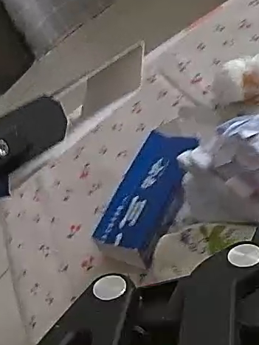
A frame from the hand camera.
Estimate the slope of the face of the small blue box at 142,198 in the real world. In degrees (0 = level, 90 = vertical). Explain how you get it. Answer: Normal (right, down, forward): [-0.56, -0.56, -0.61]
Up: [-0.57, -0.56, -0.61]
Result: 0°
